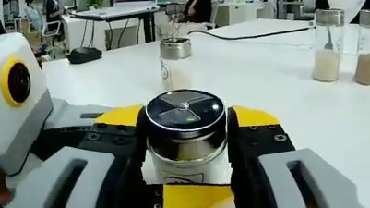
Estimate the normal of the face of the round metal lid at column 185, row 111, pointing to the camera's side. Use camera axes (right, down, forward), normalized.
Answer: x=-0.04, y=-0.79, z=-0.61
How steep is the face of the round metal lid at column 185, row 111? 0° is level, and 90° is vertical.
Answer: 8 degrees
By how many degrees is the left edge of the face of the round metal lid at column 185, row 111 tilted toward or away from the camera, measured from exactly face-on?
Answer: 3 degrees away
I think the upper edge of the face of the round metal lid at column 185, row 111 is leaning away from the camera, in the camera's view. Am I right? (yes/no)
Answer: Yes
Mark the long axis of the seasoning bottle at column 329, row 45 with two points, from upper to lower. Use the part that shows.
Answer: column 329, row 9 and column 325, row 81
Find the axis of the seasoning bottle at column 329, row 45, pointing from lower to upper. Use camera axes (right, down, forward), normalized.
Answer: x=-0.07, y=-0.88, z=-0.47
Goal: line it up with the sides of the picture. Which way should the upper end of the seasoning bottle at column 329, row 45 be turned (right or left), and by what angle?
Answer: Turn it 3 degrees left
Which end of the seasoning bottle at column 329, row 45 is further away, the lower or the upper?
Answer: Lower
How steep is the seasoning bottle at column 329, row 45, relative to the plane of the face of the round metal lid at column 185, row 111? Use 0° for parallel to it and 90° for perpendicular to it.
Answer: 80 degrees
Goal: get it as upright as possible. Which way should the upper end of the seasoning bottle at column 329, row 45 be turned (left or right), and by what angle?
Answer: Turn it 2 degrees right
